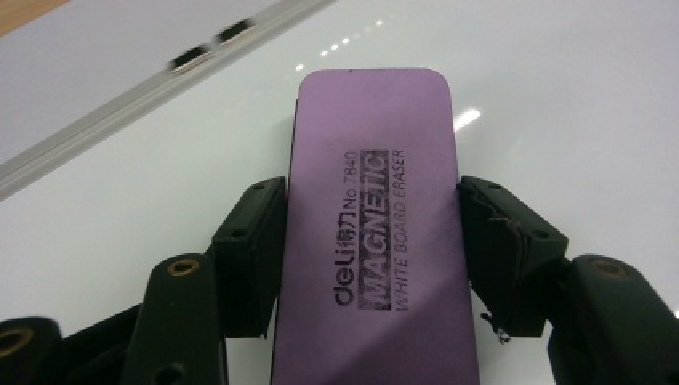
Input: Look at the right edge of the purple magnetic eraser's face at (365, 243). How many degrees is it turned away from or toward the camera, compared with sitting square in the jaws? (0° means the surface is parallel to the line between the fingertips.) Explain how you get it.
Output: Normal (right, down, forward): x=-0.06, y=-0.38, z=-0.92
Line between the fingertips: x=1.00, y=0.00, z=0.00
Result: 3 degrees toward the camera.
